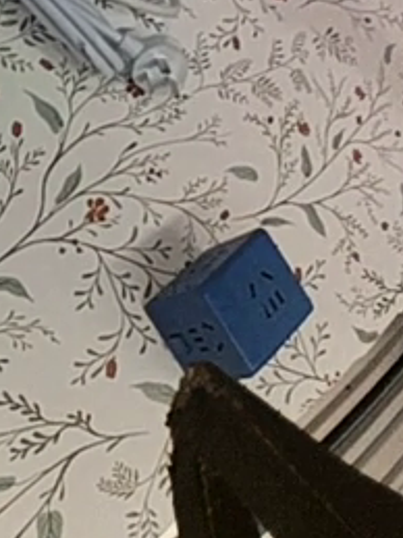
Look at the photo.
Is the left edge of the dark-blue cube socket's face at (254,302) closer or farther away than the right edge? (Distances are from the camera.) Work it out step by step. Normal (right, down, forward): x=0.55, y=-0.20, z=-0.81
Result: Closer
